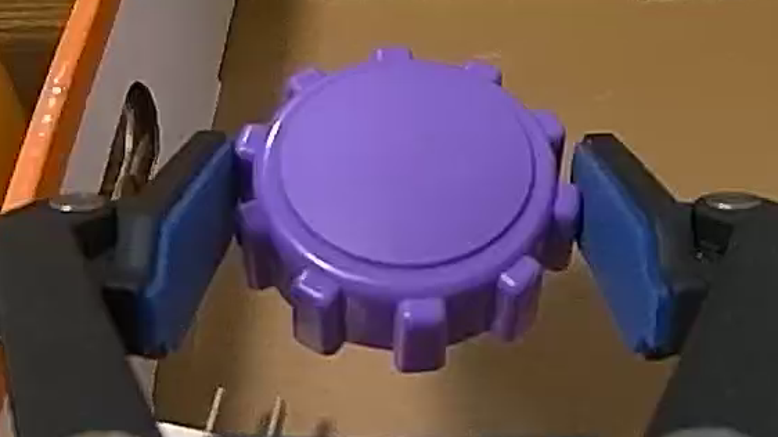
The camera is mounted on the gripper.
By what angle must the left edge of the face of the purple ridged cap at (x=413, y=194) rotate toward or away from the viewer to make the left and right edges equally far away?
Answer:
turn it away from the viewer by 1 degree
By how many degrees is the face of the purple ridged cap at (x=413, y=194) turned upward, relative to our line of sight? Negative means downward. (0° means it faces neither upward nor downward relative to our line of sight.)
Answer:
33
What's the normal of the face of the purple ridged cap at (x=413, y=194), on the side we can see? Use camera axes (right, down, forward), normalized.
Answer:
(-0.01, -0.53, -0.85)
